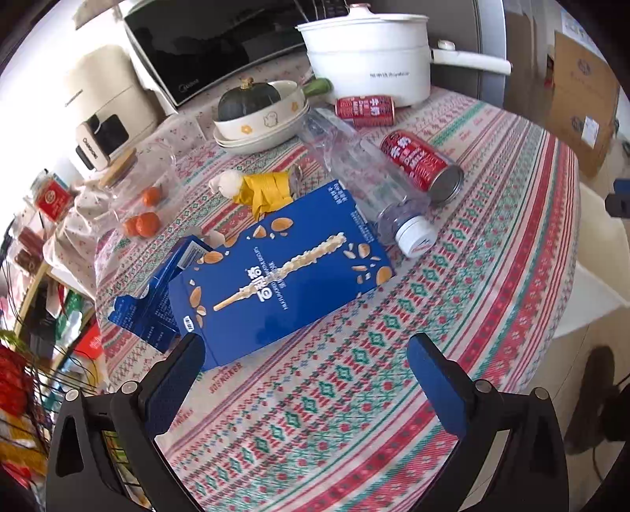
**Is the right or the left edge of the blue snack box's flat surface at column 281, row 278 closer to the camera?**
the right edge

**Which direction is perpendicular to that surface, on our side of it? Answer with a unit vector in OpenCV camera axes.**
(-0.08, -0.19, -0.98)

